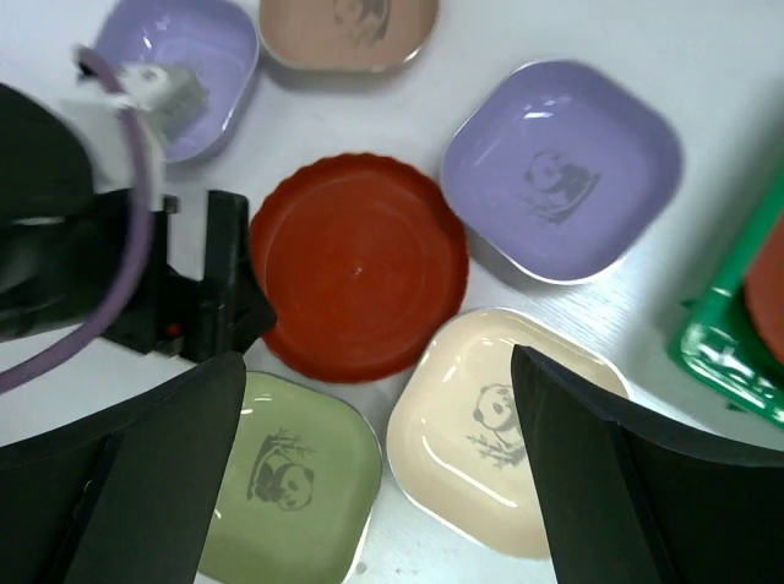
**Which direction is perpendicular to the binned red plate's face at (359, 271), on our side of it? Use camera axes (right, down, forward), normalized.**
x=-0.15, y=-0.13, z=-0.98

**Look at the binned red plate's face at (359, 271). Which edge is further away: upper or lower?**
Upper

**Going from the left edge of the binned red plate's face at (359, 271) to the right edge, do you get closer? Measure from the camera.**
Yes

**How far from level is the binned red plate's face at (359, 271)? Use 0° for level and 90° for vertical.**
1°

